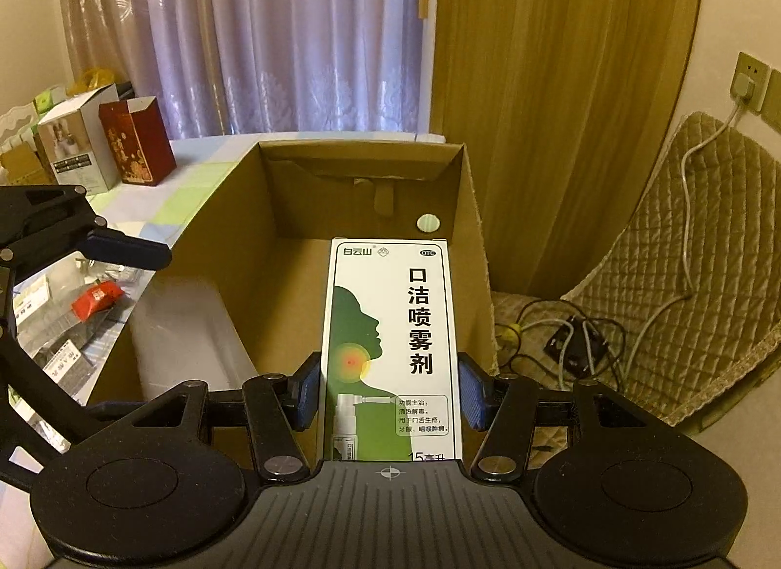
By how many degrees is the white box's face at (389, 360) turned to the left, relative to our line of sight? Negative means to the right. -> -1
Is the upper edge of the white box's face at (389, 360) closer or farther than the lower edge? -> farther
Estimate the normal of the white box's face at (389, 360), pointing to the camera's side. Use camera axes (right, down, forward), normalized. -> (0.02, -0.47, -0.88)
